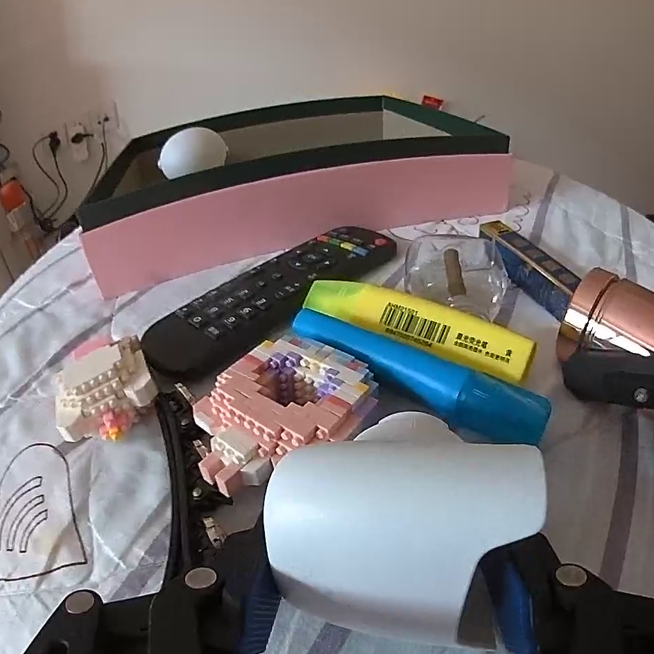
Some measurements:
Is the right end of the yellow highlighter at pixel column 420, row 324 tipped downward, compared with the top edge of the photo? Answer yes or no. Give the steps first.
Ends: right column 530, row 364; left column 309, row 287
Result: yes
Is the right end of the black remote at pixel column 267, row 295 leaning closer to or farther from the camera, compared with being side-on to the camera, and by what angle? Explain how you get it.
Ends: right column 385, row 225; left column 153, row 372
Axis, left to right (right, down, forward): x=0.64, y=-0.48, z=0.59
Result: farther by 36°
